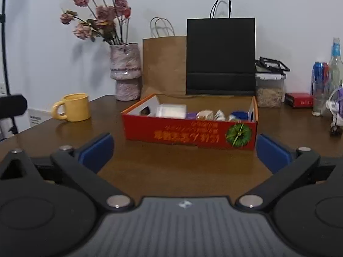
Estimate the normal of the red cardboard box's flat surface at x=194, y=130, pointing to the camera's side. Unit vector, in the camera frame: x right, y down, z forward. [-0.30, 0.39, -0.87]
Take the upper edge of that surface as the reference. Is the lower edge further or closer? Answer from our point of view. Further
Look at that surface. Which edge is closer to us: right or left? The right edge
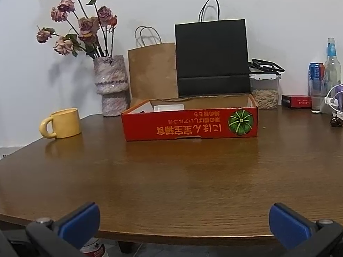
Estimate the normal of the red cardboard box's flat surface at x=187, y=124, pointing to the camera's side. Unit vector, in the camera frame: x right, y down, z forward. [-0.20, 0.29, -0.94]
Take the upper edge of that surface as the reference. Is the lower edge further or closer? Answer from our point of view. Further
